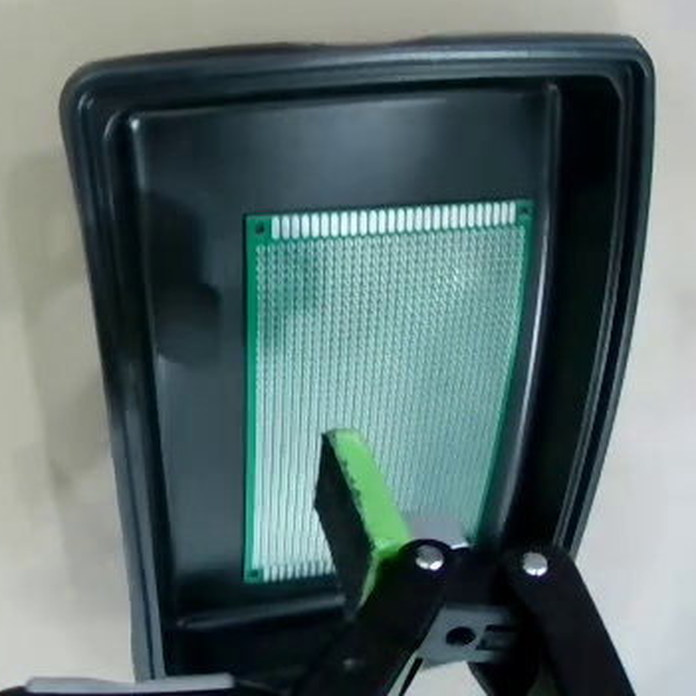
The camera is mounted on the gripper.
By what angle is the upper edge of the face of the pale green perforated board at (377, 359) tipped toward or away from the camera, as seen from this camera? 29 degrees toward
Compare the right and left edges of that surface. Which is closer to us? left
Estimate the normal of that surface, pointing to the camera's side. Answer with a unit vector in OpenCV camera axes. (0.28, 0.44, -0.85)
